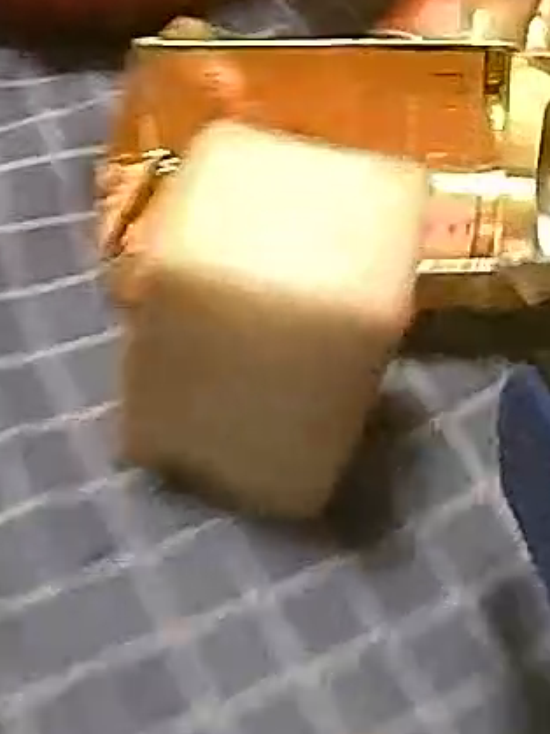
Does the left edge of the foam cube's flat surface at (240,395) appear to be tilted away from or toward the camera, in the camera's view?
away

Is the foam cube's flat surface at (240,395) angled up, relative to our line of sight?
no

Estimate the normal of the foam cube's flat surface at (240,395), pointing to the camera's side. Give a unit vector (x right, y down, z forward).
(-0.29, 0.65, -0.70)

